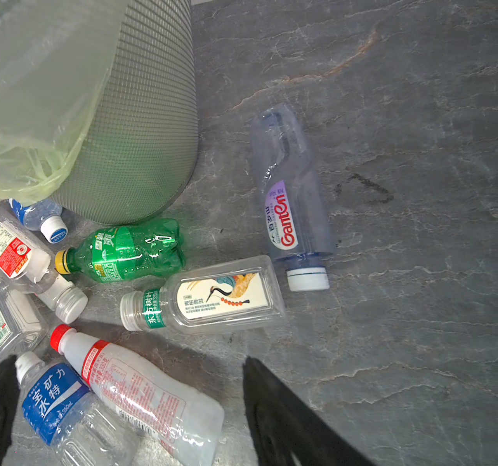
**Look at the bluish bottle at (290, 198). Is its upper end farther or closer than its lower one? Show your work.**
Ends: upper (269, 109); lower (311, 290)
Axis, lower to upper (right, down, forward): [-0.16, -0.96, 0.24]
Result: Farther

